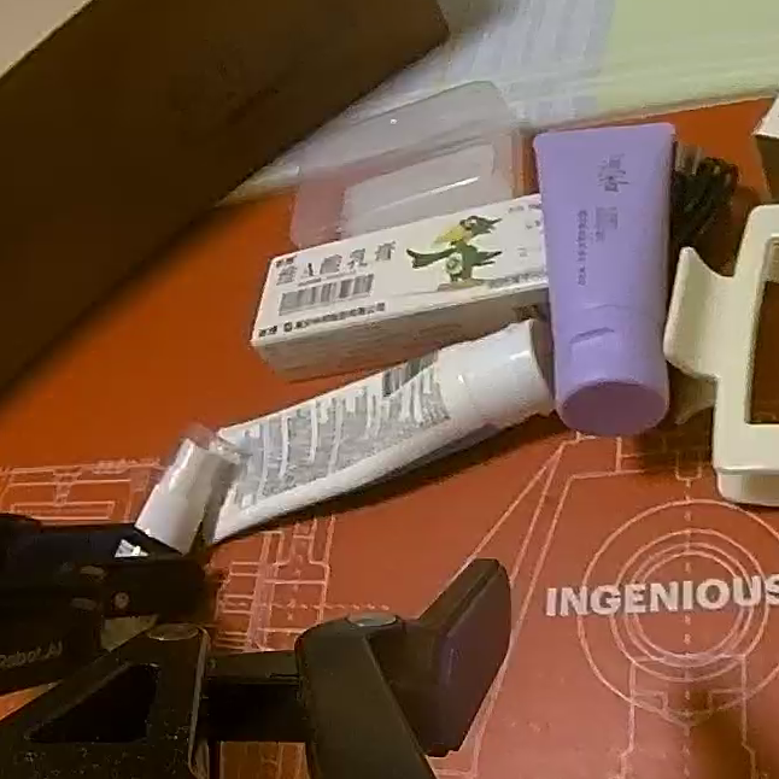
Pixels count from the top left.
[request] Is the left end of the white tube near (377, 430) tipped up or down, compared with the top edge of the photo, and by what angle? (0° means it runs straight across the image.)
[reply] 23° down.
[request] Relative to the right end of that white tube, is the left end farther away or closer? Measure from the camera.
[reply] Farther away.
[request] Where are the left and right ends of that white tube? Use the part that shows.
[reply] (198, 508) and (558, 354)
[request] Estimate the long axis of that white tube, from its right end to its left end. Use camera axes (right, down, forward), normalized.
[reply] (-0.79, 0.35, 0.51)
